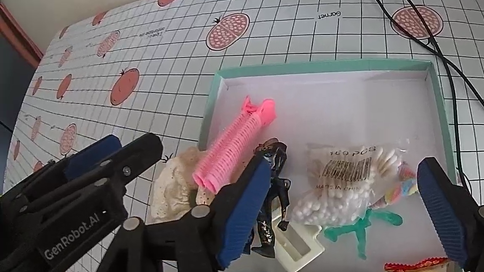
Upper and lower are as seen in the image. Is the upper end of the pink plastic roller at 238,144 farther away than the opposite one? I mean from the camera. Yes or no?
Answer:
yes
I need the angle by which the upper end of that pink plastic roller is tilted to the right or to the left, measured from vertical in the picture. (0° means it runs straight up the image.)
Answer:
37° to the right
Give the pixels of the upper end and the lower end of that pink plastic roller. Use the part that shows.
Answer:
273,100 and 204,189
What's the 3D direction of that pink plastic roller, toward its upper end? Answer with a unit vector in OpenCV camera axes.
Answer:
(0.52, -0.65, 0.55)
